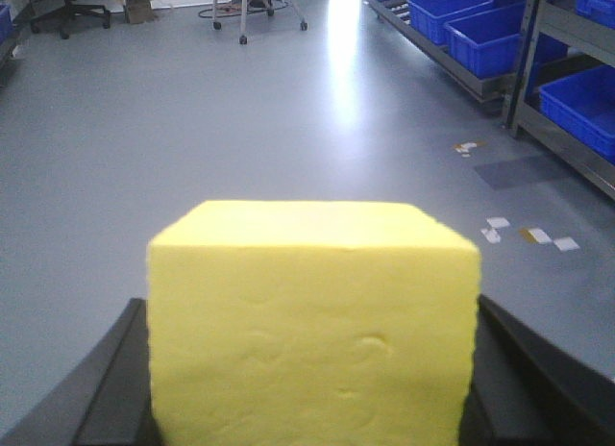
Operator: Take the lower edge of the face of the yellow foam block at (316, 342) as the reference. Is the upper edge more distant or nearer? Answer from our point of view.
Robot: Nearer
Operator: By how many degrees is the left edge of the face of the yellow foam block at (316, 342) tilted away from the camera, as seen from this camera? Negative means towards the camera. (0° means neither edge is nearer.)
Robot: -2
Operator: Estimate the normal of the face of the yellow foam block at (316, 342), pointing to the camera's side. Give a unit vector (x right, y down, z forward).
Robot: [0.01, 0.28, -0.96]
